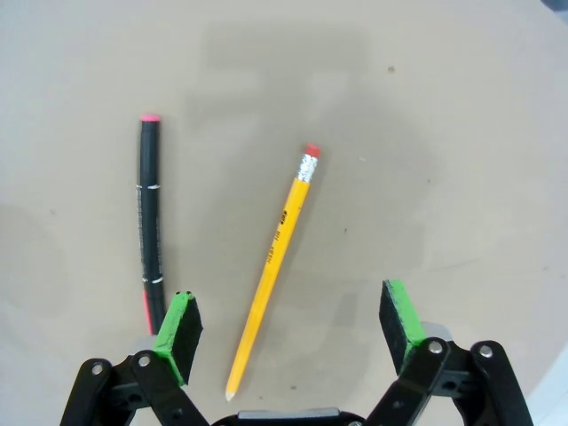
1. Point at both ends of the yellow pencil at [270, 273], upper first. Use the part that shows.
[314, 145] and [227, 400]
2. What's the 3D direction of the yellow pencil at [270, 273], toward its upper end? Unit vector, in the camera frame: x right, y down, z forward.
x=0.30, y=-0.91, z=-0.30
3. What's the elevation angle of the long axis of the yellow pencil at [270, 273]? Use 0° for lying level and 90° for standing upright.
0 degrees
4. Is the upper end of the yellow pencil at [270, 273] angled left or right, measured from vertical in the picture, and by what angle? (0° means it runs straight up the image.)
19 degrees right
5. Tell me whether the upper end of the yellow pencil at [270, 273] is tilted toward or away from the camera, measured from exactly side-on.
toward
